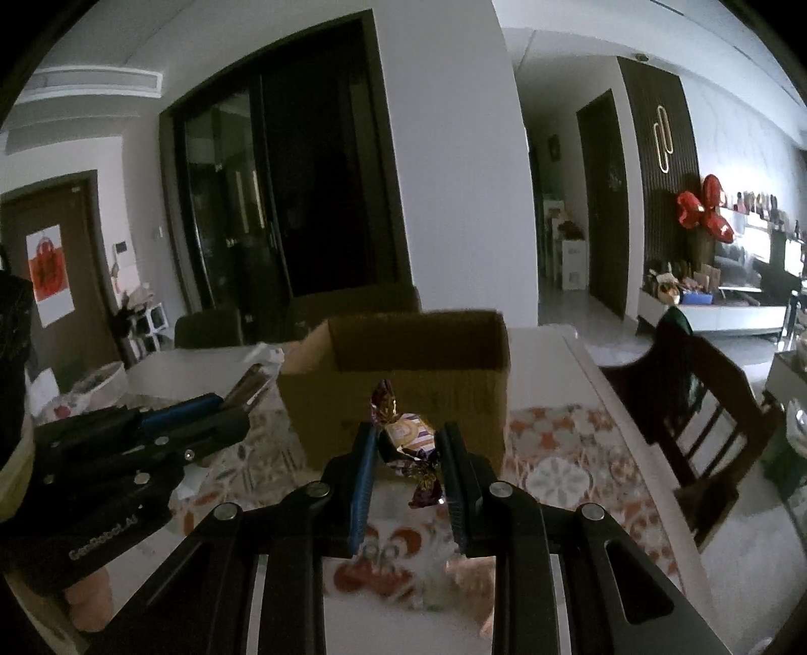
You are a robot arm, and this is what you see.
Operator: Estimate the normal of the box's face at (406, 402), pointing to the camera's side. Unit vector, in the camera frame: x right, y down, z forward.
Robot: [-0.23, 0.41, -0.88]
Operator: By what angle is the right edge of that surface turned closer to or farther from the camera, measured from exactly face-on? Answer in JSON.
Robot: {"direction": "closer", "degrees": 16}
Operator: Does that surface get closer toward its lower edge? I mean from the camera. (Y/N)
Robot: N
